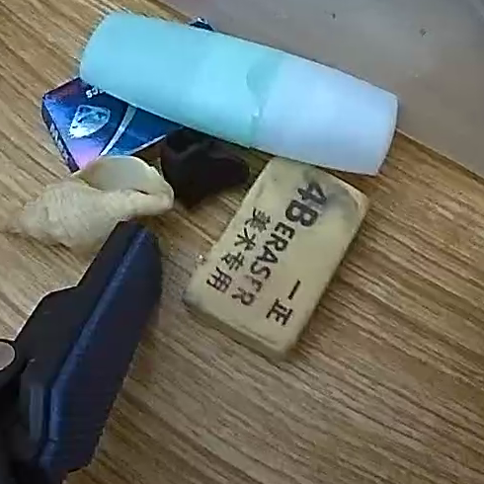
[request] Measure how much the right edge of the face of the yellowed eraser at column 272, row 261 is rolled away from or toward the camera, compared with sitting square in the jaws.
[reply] Away by 7 degrees
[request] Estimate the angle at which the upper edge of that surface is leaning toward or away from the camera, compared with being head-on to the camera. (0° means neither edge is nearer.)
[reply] Away by 20 degrees
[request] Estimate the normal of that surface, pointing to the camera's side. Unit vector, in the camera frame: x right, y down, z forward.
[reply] [0.00, -0.37, -0.93]
